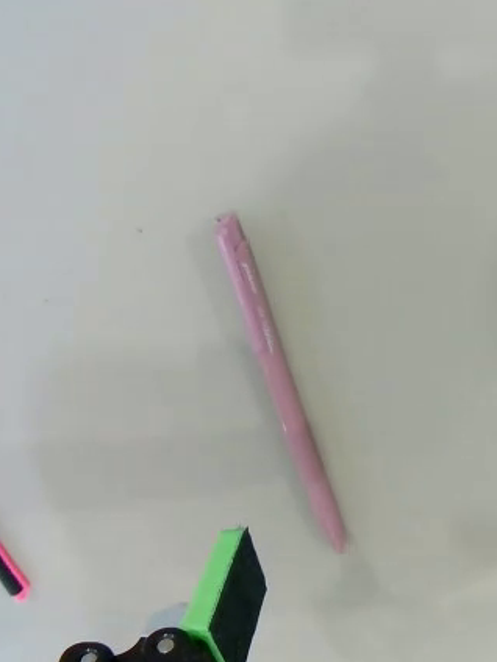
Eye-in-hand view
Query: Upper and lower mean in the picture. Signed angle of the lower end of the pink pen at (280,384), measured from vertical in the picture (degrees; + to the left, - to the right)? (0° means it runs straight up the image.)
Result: -19
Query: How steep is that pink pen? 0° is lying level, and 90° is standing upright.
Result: 0 degrees
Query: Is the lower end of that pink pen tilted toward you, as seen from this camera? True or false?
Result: false
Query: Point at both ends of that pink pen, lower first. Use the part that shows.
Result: (342,551) and (225,215)
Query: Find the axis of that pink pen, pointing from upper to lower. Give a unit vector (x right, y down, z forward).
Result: [0.32, 0.91, 0.26]
